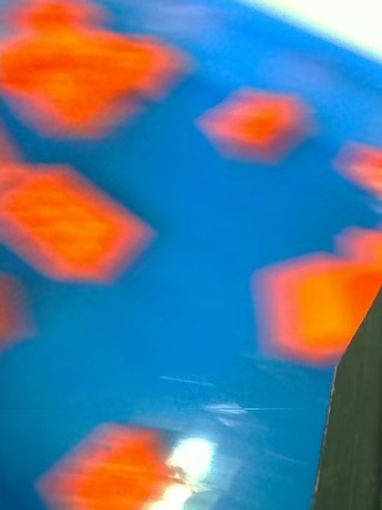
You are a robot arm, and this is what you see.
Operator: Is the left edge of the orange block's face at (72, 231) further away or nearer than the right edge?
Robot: Further away
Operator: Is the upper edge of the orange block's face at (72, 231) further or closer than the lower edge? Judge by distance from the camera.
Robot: Further
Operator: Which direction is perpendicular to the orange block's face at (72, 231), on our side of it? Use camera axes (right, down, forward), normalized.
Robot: [-0.32, -0.36, -0.88]
